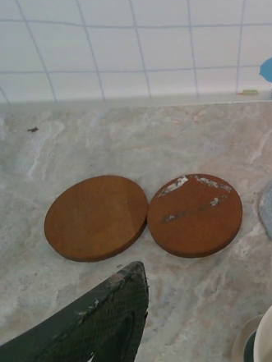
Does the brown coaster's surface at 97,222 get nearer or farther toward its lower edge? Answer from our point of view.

nearer

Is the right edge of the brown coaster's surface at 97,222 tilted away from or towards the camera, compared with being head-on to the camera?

towards

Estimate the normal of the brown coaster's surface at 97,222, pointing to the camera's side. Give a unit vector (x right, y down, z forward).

x=-0.20, y=-0.62, z=-0.76

